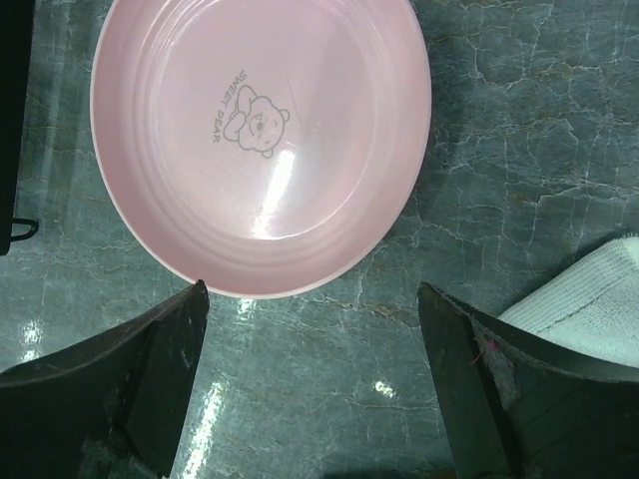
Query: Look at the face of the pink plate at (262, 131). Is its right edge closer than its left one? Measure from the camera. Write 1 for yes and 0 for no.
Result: 1
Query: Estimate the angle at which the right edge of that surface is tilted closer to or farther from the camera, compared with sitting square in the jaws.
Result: Closer by 17°.
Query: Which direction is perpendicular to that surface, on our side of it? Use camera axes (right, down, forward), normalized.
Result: [-0.29, 0.17, -0.94]
